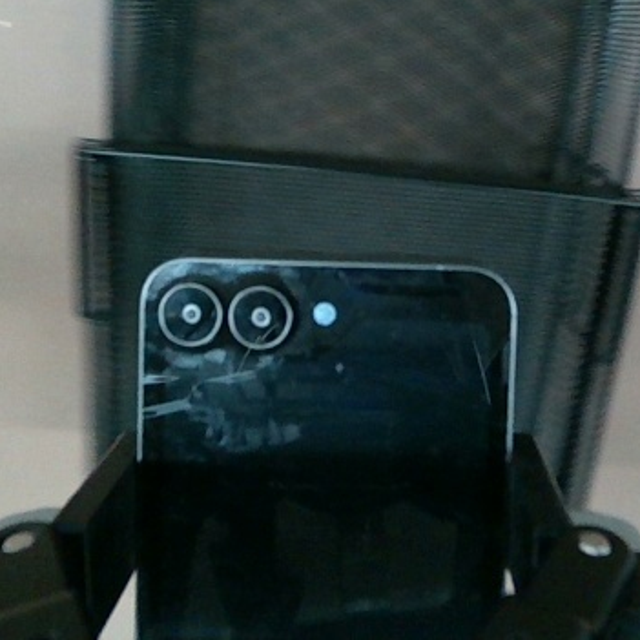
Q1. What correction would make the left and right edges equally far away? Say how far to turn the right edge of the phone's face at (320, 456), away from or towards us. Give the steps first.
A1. Normal (right, down, forward): [-0.06, 0.14, -0.99]
Result: Turn it away from us by 4°

